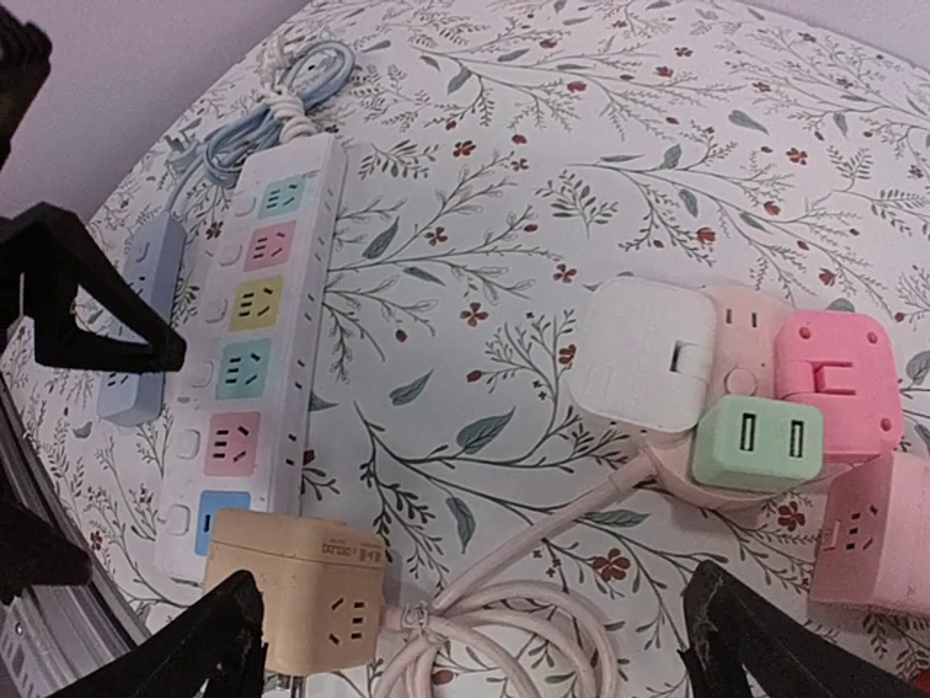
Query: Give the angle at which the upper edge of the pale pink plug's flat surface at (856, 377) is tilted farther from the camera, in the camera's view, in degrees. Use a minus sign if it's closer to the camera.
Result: 26
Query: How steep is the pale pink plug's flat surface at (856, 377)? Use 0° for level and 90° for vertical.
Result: 2°
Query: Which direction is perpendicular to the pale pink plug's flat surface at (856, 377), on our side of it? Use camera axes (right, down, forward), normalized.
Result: x=-0.24, y=-0.44, z=-0.86
